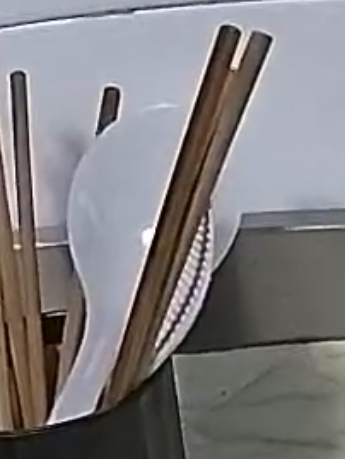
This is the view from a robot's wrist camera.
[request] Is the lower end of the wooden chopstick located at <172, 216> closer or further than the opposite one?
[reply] further
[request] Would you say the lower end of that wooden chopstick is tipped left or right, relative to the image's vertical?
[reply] left
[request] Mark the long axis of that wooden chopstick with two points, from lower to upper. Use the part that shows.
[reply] <118, 410> and <230, 23>
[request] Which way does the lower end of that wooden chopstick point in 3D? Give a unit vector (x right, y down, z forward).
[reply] x=-0.27, y=0.95, z=0.18
